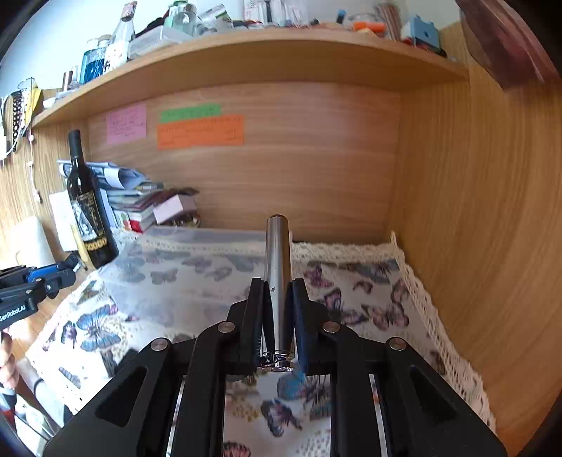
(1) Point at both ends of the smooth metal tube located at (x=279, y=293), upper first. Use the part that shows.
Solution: (x=275, y=214) and (x=283, y=371)
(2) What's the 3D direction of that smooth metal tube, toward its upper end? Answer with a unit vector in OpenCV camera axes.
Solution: x=-0.05, y=-0.67, z=0.74
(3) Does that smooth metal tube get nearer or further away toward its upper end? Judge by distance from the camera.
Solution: Further away
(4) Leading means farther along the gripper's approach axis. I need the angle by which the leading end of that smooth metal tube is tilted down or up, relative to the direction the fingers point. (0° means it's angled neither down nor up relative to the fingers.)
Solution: 28° up
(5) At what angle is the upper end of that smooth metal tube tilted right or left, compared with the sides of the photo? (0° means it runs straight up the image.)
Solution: 3° left
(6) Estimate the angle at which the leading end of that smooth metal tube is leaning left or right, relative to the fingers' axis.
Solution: 2° left
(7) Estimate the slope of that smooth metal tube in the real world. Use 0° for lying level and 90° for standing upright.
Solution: 15°
